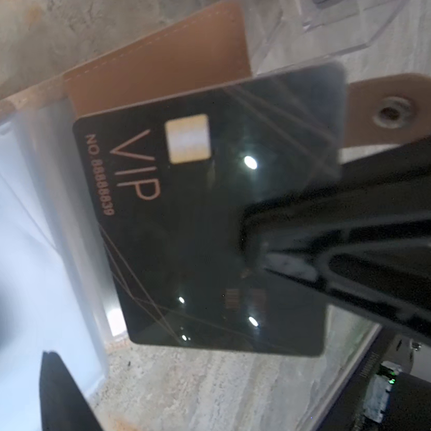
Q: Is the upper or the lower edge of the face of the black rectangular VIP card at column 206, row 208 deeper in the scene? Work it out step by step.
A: Normal (right, down, forward): [0.16, 0.47, -0.87]
Result: the lower edge
